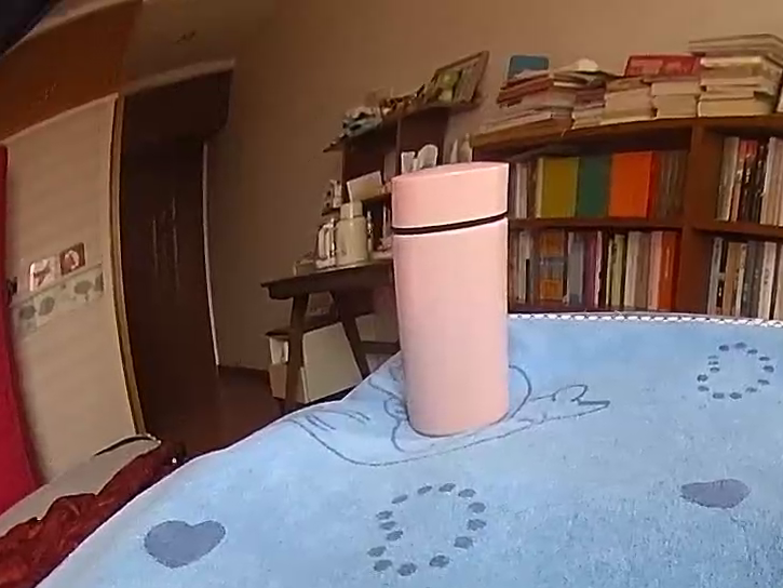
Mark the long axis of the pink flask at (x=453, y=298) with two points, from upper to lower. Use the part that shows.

(x=457, y=163) and (x=458, y=434)

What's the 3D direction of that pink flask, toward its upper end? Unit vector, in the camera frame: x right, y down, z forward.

[-0.11, -0.96, -0.25]

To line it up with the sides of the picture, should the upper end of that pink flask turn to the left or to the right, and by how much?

0 deg

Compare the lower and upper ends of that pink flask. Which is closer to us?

upper

